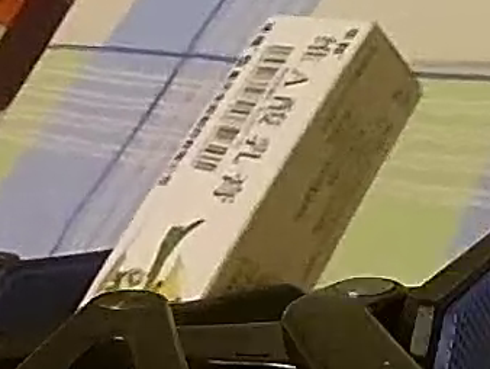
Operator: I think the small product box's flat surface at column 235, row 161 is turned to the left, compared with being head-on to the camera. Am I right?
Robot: Yes.
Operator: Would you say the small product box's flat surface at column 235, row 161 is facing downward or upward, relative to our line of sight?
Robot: Upward.
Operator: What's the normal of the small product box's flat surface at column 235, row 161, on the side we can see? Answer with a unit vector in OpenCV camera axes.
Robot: [-0.52, -0.61, -0.59]
